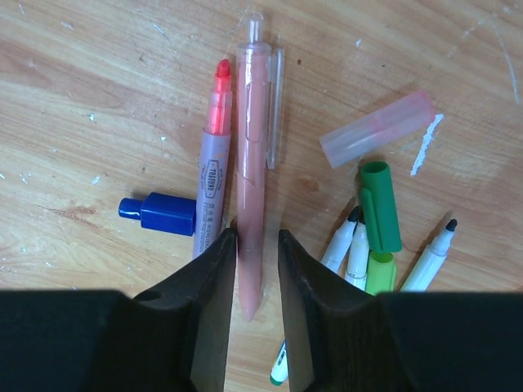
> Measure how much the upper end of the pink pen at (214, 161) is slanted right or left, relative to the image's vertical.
right by 6°
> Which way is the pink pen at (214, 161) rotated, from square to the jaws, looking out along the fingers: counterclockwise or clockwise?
clockwise
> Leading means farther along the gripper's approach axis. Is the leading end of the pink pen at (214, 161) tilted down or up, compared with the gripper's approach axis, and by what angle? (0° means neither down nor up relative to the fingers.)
up by 69°
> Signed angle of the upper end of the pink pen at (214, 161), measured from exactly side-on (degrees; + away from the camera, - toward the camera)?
-26
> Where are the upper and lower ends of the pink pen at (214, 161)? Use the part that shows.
(225, 59) and (204, 258)
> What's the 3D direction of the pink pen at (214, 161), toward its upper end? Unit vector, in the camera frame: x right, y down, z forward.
(0.16, -0.87, -0.47)
